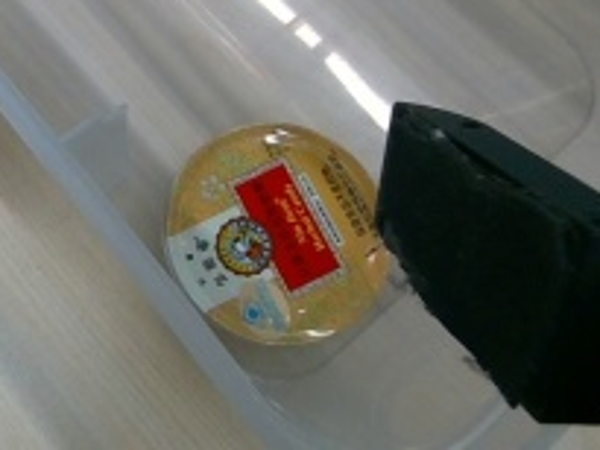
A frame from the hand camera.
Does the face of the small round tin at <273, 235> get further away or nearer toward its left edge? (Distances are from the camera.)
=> Nearer
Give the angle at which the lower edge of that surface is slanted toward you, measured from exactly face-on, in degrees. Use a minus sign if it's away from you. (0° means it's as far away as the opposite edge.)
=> 4
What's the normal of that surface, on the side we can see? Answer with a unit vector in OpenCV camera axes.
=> x=0.22, y=-0.09, z=-0.97
